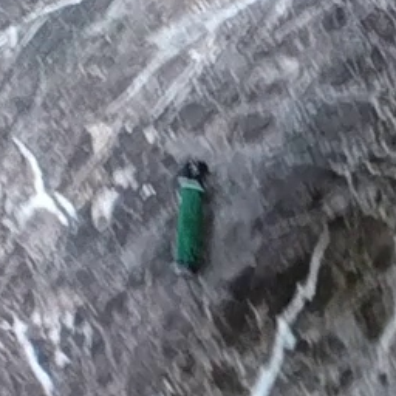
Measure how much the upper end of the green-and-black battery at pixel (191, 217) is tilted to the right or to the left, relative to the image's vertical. 2 degrees right.
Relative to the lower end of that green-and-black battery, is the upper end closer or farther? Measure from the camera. Farther.
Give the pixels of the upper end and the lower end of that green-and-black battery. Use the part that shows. (194, 161) and (189, 272)
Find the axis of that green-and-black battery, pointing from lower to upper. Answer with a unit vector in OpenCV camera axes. [0.04, -0.96, 0.27]
